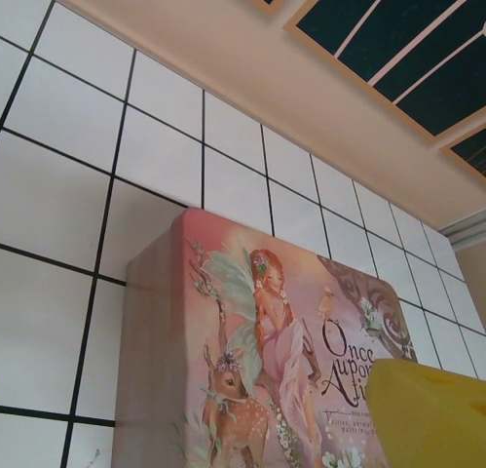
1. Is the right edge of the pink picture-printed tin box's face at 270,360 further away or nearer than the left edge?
further away
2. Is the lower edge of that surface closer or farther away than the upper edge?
closer
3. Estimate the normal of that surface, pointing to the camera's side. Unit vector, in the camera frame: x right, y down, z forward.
(0.66, -0.44, -0.61)
